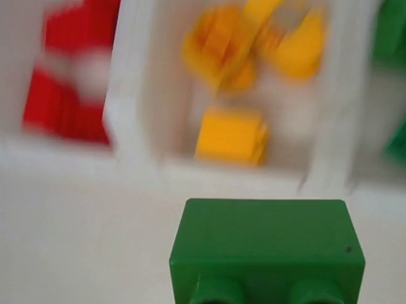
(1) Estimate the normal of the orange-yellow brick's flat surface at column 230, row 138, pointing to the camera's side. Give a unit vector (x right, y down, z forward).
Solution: x=-0.30, y=-0.15, z=-0.94
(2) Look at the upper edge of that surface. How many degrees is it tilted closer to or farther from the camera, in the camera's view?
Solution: 11 degrees farther
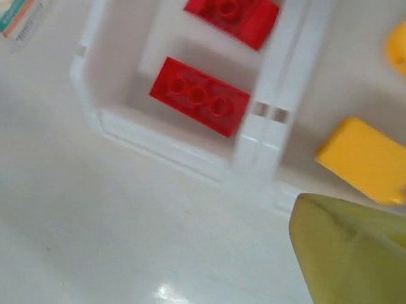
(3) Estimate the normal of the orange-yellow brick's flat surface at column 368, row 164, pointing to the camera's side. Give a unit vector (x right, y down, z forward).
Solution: x=-0.23, y=0.11, z=-0.97
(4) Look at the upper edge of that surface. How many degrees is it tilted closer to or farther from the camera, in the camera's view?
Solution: 7 degrees closer
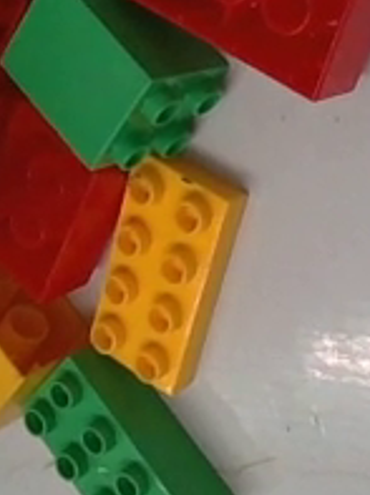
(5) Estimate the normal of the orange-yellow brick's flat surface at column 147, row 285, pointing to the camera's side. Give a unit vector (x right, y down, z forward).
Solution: x=-0.57, y=0.28, z=-0.77
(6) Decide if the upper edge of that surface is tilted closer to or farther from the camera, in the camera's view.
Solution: Closer
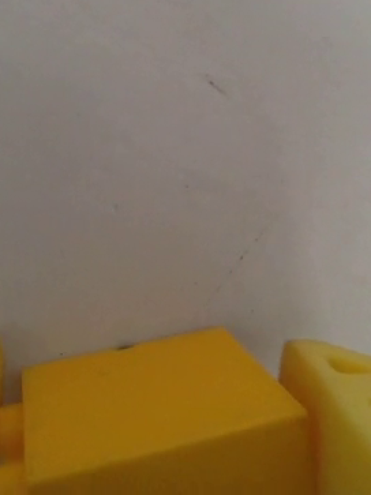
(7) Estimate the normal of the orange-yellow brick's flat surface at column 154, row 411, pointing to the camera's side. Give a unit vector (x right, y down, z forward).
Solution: x=-0.07, y=-0.96, z=-0.25
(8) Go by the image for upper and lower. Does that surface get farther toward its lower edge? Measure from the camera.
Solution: No
